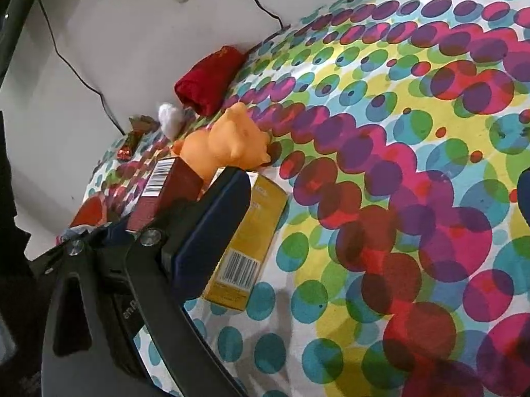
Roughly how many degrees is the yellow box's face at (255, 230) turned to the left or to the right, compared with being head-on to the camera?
40° right.

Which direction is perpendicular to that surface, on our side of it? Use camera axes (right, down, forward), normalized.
x=0.65, y=0.10, z=-0.75

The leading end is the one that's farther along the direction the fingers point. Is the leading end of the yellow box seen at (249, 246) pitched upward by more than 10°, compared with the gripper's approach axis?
Yes.

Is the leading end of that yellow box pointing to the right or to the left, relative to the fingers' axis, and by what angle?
18° right.

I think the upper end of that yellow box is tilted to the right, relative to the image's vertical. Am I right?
Yes.

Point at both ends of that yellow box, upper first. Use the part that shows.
(278, 183) and (222, 309)

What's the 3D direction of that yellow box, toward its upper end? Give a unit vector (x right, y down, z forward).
x=0.44, y=-0.87, z=0.22

